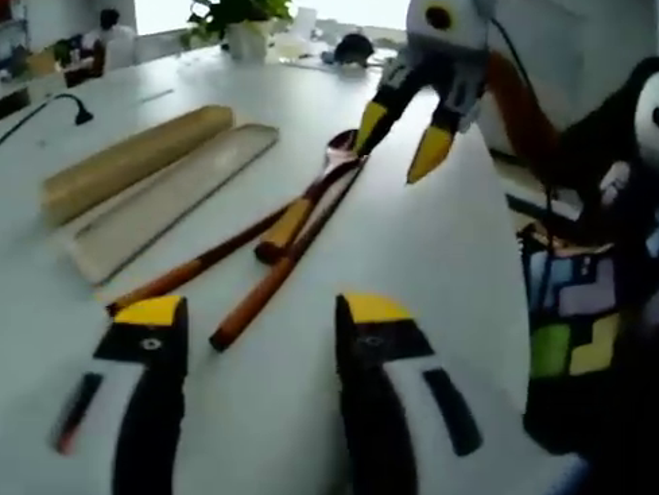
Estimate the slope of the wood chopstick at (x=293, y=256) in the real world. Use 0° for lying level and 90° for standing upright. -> 2 degrees
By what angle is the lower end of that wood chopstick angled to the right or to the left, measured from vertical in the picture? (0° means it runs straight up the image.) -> 39 degrees left
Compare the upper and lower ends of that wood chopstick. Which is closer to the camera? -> lower
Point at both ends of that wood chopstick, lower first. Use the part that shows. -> (x=212, y=347) and (x=366, y=159)
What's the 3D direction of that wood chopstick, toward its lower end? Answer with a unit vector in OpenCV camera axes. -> (-0.40, 0.60, -0.69)
